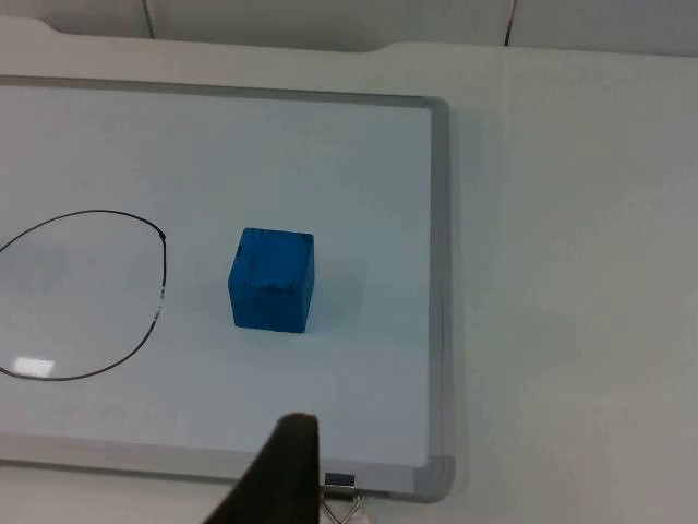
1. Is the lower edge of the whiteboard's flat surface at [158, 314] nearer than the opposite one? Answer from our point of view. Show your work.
Normal (right, down, forward): (0.00, -0.67, -0.74)
Result: Yes
